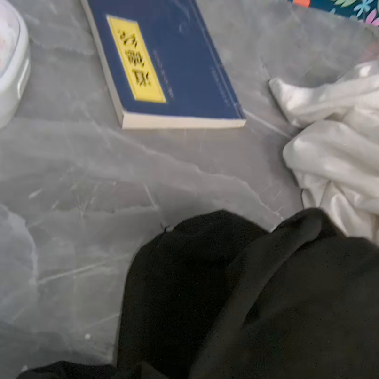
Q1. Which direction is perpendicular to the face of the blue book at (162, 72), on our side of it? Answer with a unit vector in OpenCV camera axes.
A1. [0.34, -0.57, -0.75]

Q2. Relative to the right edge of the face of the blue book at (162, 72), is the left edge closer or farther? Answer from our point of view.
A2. closer

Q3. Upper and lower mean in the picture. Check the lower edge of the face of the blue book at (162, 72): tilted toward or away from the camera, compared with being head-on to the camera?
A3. toward the camera

